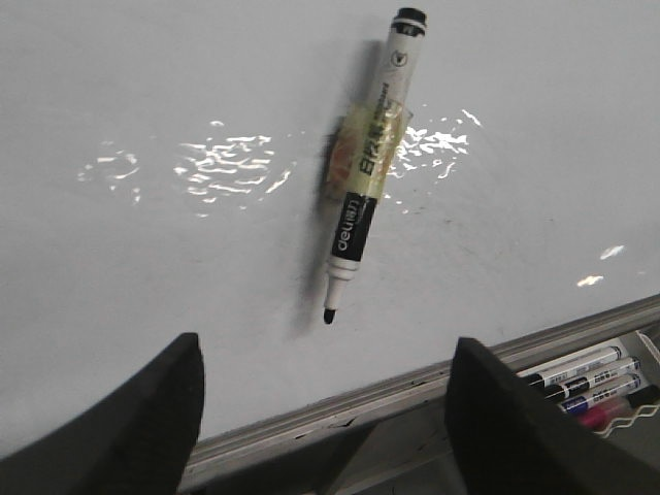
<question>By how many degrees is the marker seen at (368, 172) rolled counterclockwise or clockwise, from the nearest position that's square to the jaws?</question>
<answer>13° clockwise</answer>
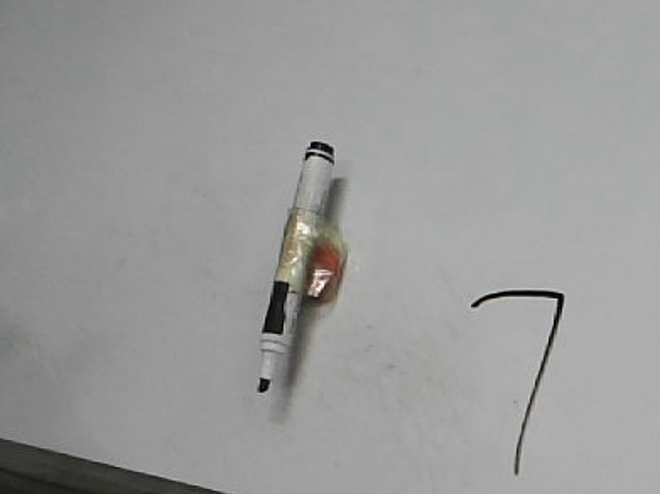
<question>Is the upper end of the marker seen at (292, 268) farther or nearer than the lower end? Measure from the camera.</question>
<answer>Farther</answer>
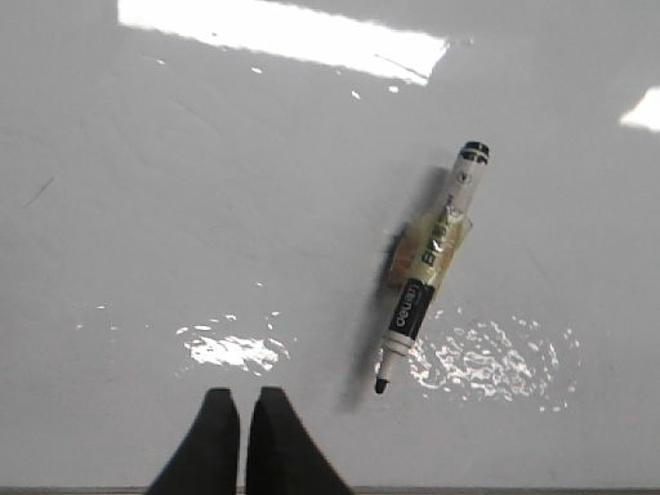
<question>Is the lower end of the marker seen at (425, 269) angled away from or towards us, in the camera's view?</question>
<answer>Towards us</answer>
